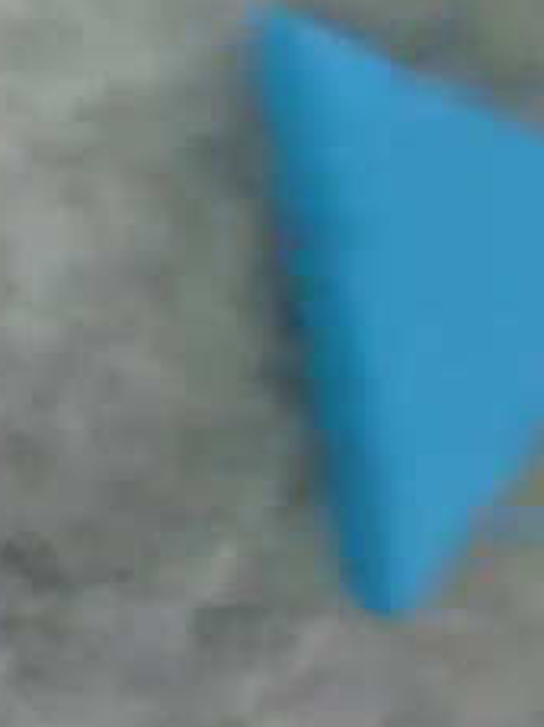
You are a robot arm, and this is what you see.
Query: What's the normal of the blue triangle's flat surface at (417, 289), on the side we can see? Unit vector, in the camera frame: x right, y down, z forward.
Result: x=0.47, y=0.29, z=-0.84
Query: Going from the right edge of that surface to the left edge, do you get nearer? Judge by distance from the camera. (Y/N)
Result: Y
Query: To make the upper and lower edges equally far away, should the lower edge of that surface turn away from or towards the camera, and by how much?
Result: turn it 17° towards the camera
